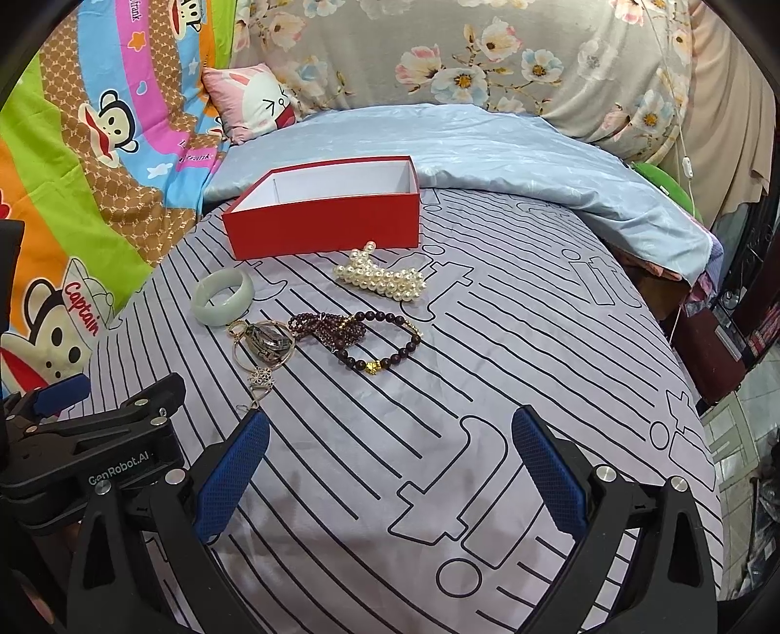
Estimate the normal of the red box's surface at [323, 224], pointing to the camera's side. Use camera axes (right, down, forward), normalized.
x=0.00, y=0.70, z=-0.72
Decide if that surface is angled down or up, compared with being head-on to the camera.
Down
